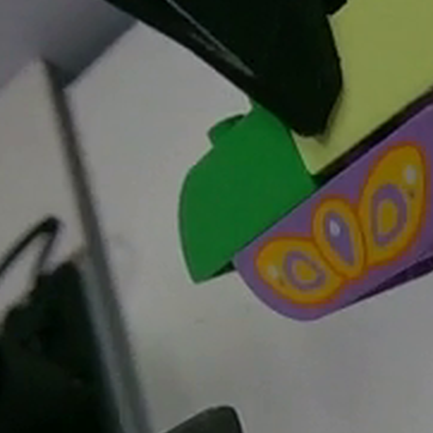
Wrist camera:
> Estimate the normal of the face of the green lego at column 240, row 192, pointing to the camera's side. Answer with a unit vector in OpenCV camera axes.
[-0.80, 0.20, -0.57]
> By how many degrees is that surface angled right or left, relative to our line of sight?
Left by 53 degrees.
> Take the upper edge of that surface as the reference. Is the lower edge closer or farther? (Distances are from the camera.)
Farther.
